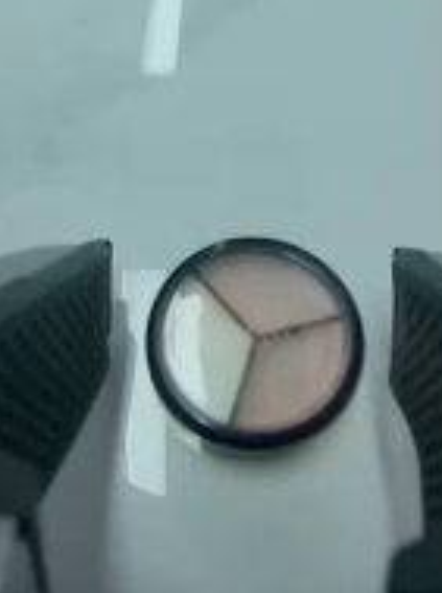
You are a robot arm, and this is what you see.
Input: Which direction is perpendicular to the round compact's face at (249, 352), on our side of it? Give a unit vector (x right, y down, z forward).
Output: [-0.02, -0.17, -0.99]
